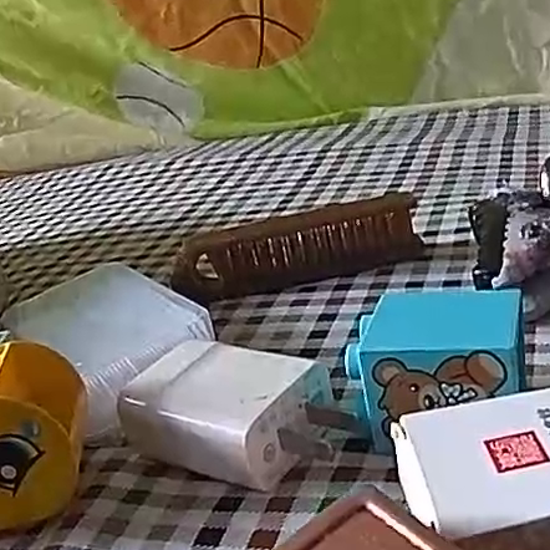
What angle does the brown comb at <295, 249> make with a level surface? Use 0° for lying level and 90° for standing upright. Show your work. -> Ends: right <420, 222>; left <171, 279>
Axis, left to right (right, down, forward): (0.98, -0.22, -0.02)
Up: (-0.19, -0.90, -0.38)
Result: 1 degree
